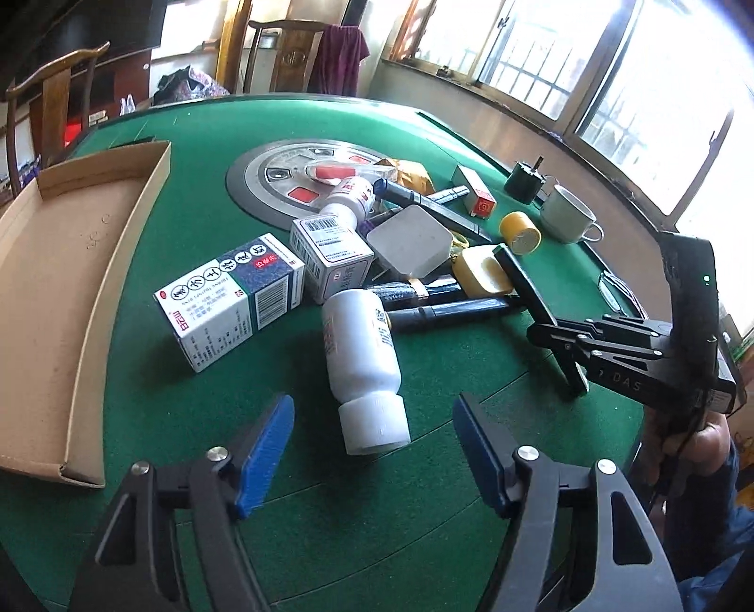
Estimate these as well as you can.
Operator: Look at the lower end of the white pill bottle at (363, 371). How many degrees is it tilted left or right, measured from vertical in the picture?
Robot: Right by 11 degrees
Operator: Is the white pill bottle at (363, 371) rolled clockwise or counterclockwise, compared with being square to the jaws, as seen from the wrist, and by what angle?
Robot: Counterclockwise by 15 degrees
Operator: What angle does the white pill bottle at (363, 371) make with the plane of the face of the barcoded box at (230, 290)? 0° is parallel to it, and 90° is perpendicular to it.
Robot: 6 degrees
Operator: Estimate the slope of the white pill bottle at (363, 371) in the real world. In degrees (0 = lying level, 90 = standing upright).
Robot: 7 degrees
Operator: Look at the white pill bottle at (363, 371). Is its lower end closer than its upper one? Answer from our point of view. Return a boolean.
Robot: True
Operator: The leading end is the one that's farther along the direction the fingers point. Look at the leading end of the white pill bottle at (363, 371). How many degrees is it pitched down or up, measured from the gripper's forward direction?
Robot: Up by 48 degrees
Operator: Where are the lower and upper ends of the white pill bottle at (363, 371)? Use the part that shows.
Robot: (379, 452) and (348, 289)
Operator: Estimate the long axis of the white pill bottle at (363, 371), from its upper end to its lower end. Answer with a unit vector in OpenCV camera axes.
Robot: x=0.19, y=0.86, z=-0.47
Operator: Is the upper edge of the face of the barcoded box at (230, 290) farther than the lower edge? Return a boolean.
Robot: True
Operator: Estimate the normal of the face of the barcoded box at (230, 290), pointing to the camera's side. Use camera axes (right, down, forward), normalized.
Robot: x=0.31, y=-0.60, z=-0.74
